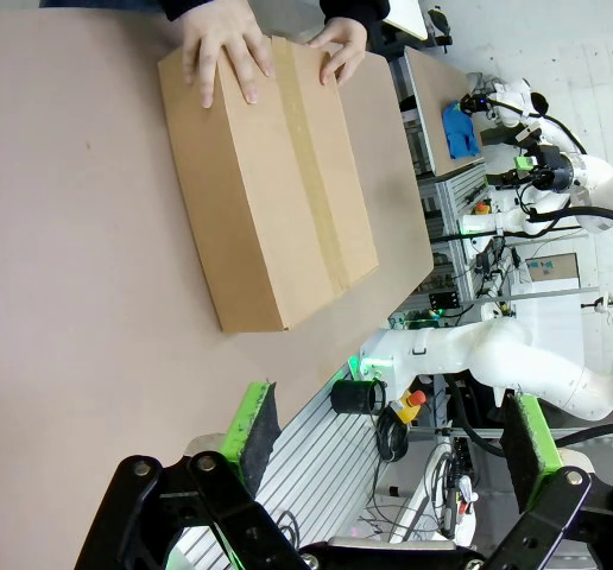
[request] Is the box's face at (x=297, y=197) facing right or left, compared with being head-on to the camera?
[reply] Right.
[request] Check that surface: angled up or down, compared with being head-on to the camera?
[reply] Up.
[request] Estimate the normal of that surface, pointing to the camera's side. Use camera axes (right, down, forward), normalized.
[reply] [0.78, -0.09, -0.61]
